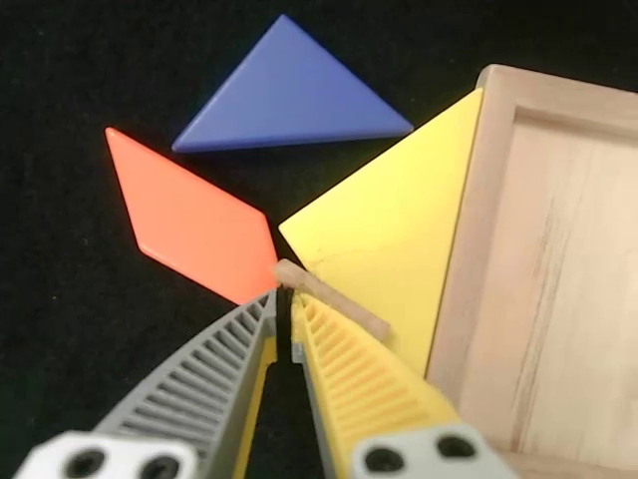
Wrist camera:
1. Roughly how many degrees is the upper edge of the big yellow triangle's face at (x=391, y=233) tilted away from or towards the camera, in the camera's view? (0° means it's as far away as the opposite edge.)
1° towards the camera.
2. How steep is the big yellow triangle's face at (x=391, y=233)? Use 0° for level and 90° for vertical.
2°.
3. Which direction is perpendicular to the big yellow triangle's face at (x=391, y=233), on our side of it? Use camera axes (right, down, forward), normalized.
(0.06, 0.03, -1.00)
